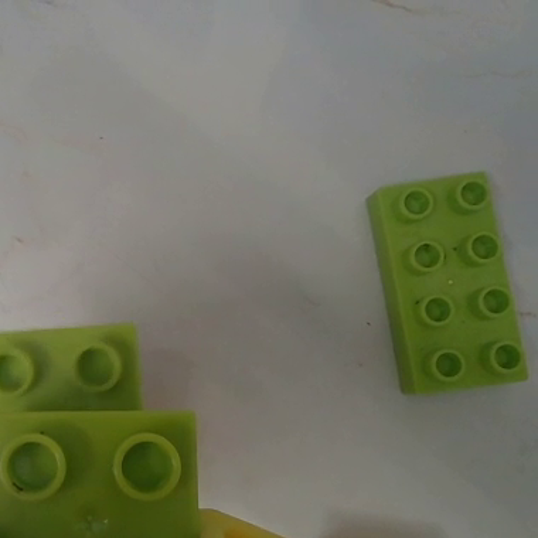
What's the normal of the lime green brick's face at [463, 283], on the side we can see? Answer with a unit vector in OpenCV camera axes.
x=0.21, y=-0.22, z=-0.95
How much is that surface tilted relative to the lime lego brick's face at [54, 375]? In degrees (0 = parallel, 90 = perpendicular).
2°.
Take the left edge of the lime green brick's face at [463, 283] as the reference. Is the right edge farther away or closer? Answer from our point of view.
Farther away.
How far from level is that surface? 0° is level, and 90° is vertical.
2°.
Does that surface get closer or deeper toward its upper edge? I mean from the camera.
Deeper.
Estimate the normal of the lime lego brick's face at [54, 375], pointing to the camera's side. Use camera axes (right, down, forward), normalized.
x=0.23, y=-0.19, z=-0.95
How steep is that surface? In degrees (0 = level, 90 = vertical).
1°.
